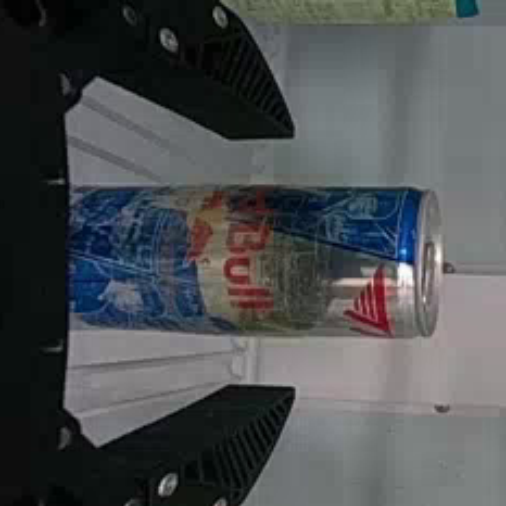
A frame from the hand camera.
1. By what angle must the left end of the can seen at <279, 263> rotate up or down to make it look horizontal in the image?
0°
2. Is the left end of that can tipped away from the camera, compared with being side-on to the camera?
yep
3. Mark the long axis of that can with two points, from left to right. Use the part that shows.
<68, 263> and <442, 263>
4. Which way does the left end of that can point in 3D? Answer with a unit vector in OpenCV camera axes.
(-0.90, 0.00, 0.45)
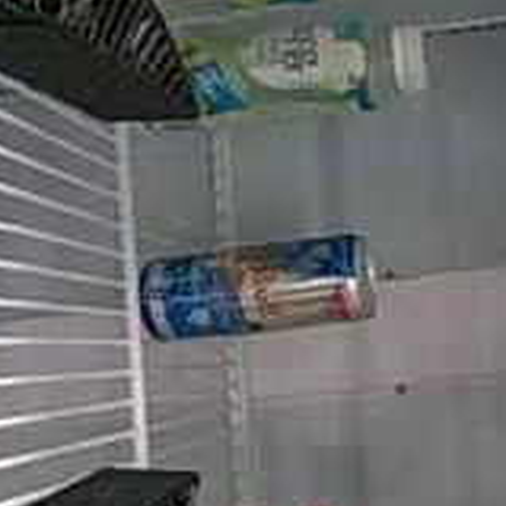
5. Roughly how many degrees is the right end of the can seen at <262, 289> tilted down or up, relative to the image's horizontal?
up by 9°
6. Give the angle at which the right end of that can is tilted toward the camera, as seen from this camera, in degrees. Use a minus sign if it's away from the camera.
18
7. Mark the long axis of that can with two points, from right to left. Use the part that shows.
<373, 271> and <141, 309>
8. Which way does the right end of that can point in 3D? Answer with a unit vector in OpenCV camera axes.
(0.93, -0.17, -0.31)
